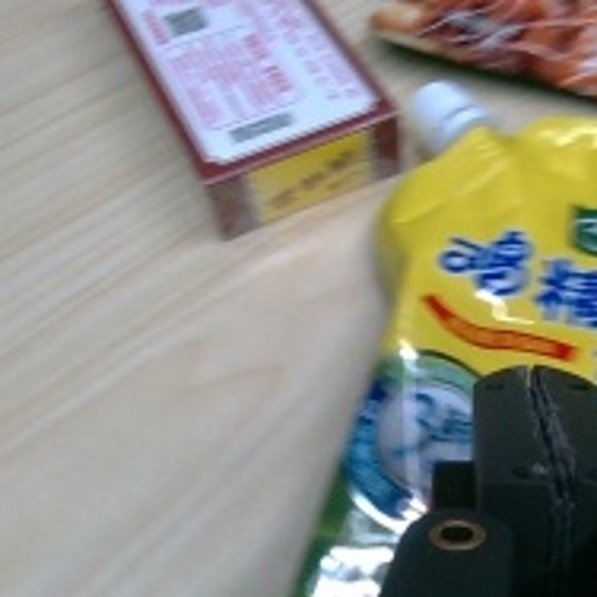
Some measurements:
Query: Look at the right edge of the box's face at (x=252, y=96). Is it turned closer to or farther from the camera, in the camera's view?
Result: Closer.
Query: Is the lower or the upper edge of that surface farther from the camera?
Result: Upper.
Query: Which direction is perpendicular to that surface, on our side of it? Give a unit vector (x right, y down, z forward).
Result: (-0.16, -0.56, -0.81)
